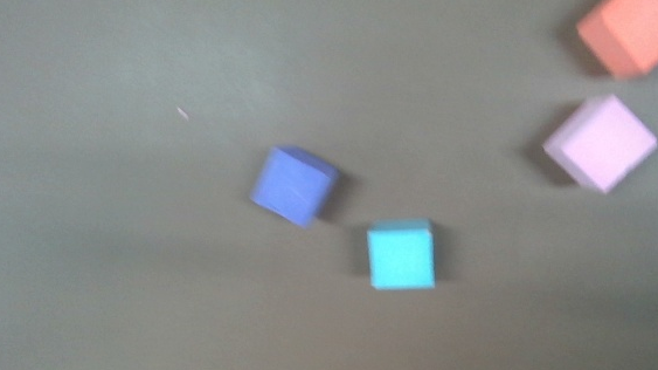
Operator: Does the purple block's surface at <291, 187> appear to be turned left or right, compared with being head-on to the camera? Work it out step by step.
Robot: Normal (right, down, forward): [-0.16, 0.11, -0.98]
Result: Left.
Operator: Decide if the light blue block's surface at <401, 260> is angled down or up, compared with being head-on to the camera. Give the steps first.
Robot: Normal (right, down, forward): [-0.17, 0.10, -0.98]
Result: Down.
